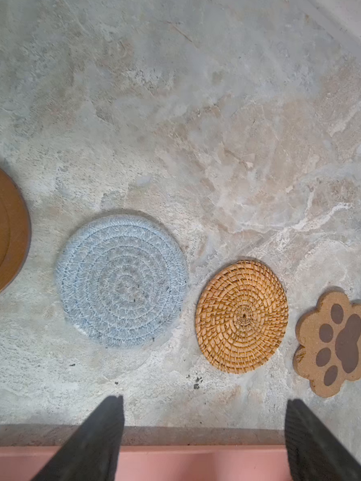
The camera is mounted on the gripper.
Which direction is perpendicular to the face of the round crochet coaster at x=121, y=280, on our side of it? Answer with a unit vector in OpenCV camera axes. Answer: (0.29, 0.03, -0.96)
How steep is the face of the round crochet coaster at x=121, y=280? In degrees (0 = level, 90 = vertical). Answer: 1°
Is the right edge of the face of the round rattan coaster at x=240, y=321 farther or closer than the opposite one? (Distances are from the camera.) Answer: farther
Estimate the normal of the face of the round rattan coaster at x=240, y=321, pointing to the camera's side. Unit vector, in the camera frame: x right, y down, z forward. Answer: (0.28, 0.01, -0.96)
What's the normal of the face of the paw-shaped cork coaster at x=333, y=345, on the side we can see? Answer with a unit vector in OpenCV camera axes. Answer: (0.29, 0.02, -0.96)
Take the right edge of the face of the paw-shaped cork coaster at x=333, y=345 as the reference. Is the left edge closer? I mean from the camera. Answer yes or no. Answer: yes
